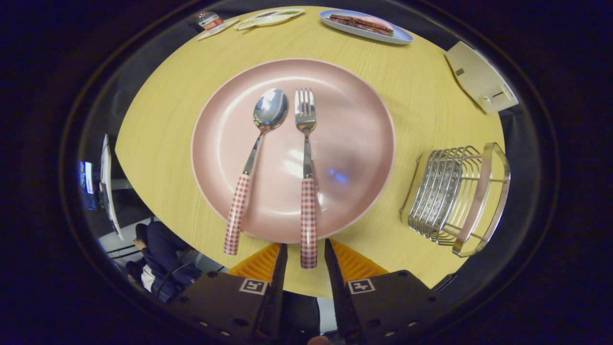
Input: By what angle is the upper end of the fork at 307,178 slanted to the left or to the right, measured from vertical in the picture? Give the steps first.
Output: Ends: upper 305,88; lower 310,268
Result: 1 degree left
